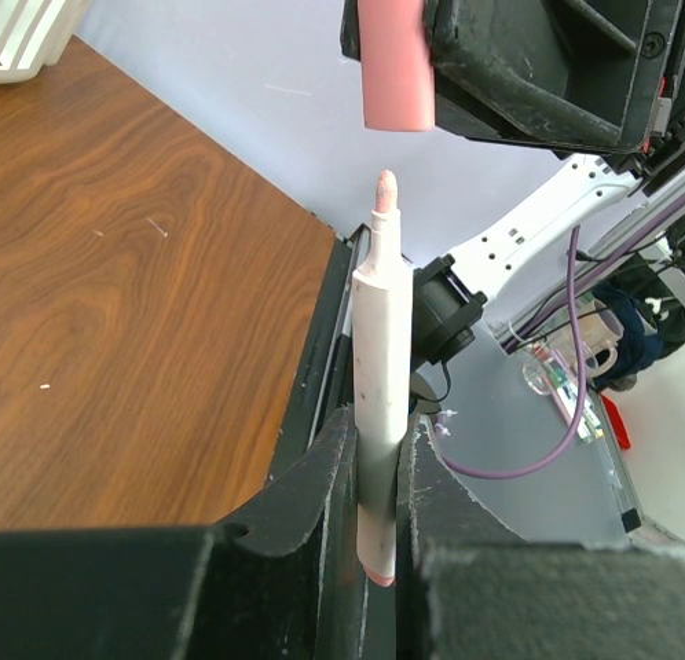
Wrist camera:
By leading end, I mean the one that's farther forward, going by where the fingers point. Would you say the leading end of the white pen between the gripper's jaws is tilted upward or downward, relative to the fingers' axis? Upward
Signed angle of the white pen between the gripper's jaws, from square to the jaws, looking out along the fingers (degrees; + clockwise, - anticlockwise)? 3
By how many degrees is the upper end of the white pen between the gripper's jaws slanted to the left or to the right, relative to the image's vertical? To the right by 2 degrees
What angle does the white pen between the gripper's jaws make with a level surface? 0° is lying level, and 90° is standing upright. 50 degrees
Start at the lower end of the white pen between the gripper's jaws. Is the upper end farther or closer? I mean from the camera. Closer
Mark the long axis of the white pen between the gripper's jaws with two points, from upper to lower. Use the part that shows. <389, 171> and <374, 585>
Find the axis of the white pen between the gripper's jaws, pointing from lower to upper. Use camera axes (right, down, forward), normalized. (0.00, -0.92, -0.40)
